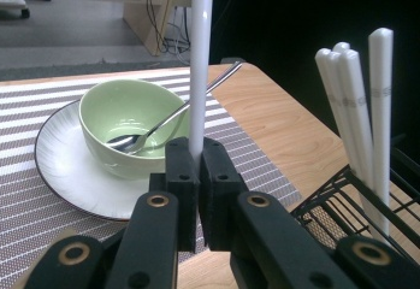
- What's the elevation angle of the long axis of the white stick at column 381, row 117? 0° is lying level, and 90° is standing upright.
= 50 degrees
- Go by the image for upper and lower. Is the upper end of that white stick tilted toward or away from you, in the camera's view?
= Toward
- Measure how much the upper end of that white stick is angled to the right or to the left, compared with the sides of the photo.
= Left by 1 degree
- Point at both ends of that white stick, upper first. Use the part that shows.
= column 380, row 28 and column 382, row 203
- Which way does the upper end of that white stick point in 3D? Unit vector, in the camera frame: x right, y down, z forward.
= [-0.30, -0.81, -0.50]
